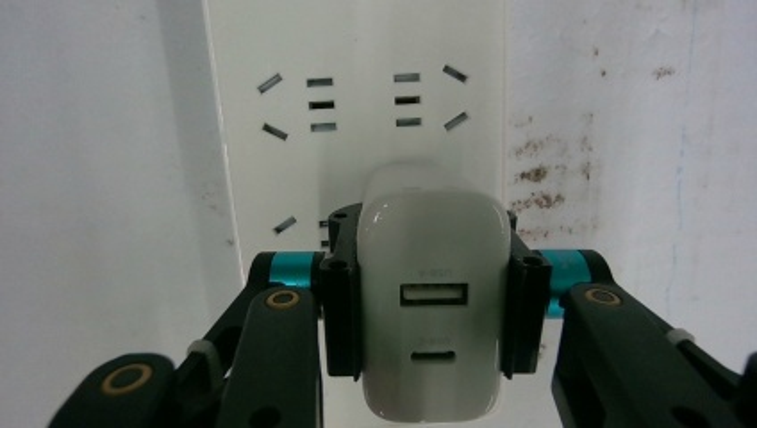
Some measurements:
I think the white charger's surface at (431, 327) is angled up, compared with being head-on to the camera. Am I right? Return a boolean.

false

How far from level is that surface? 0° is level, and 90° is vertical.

2 degrees

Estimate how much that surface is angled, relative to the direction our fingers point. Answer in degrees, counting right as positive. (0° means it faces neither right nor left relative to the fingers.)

1

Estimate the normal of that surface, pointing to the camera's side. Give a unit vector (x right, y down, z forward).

(0.03, 0.22, -0.98)

